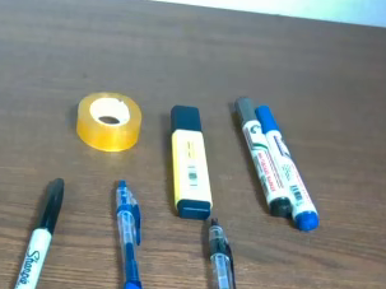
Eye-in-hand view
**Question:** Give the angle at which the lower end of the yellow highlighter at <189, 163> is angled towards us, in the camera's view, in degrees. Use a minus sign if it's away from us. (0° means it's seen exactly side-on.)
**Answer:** 48

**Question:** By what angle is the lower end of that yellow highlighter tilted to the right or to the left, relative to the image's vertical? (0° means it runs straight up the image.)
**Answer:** 6 degrees to the right

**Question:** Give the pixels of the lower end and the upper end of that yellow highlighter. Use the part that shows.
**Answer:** <195, 220> and <183, 104>

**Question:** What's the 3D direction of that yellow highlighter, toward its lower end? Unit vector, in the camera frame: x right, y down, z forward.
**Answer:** (0.09, 0.65, -0.75)

